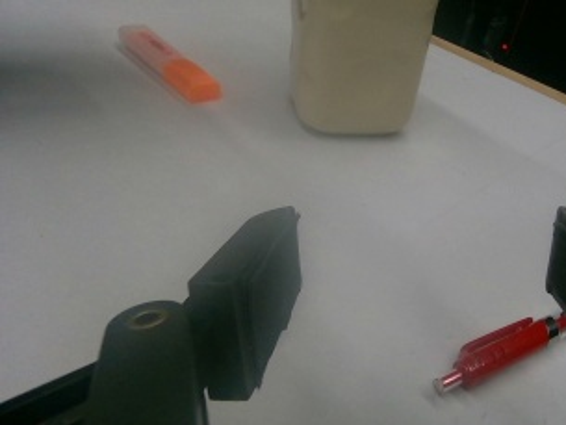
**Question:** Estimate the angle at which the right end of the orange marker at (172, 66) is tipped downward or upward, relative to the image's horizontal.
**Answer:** downward by 40°

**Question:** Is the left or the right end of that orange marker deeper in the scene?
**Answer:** the left end

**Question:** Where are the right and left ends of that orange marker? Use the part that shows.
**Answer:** (215, 102) and (122, 25)

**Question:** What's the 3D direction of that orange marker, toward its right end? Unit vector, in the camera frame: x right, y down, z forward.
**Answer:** [0.59, 0.55, -0.59]

